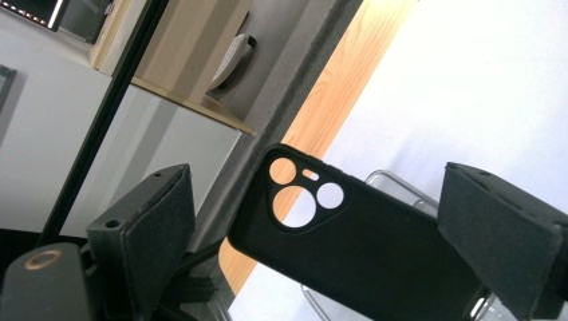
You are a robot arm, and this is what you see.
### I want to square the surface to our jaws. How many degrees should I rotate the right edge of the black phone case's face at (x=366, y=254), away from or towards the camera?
Turn it away from the camera by 8°

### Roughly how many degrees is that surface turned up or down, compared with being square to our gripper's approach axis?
Up by 11°

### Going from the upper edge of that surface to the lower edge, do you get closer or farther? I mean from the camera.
Farther

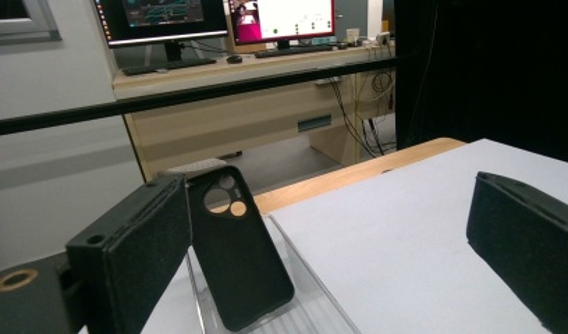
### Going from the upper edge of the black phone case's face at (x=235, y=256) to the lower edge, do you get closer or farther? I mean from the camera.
Closer

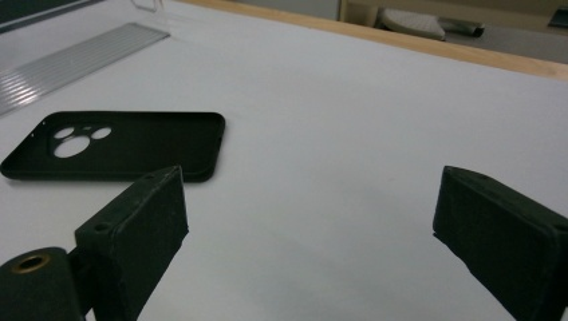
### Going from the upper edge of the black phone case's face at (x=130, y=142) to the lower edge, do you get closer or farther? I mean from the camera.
Closer

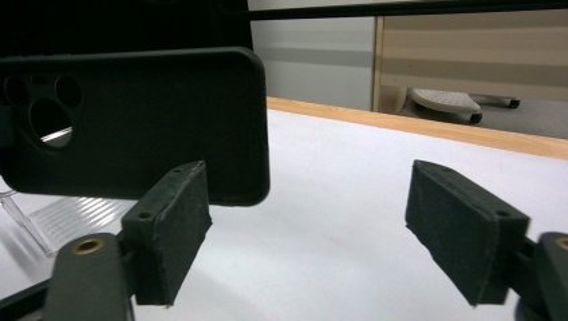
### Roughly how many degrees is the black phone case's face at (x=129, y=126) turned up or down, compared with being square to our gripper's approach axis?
Up by 6°

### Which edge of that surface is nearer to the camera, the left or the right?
The right edge

